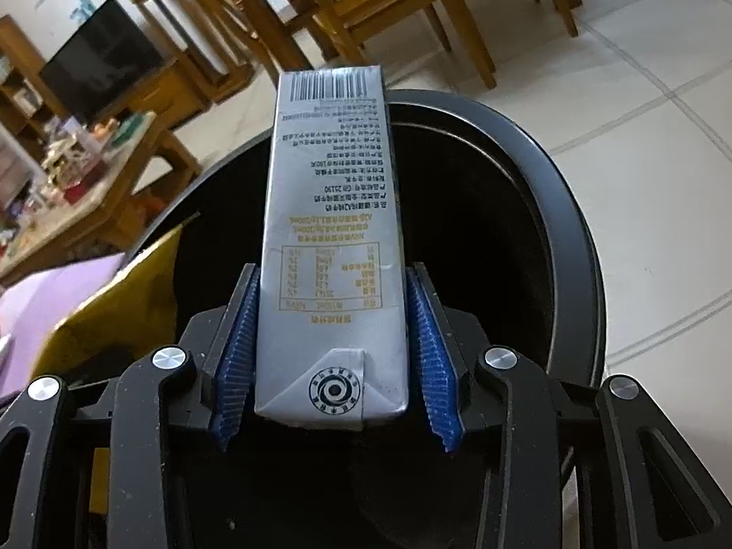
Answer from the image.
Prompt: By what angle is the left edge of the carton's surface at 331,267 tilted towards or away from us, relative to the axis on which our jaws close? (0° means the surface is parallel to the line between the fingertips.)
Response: 4° away

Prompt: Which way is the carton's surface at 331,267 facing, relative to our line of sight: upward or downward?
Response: up

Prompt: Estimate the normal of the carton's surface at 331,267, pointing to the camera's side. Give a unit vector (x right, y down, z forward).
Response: x=0.01, y=-0.37, z=-0.93

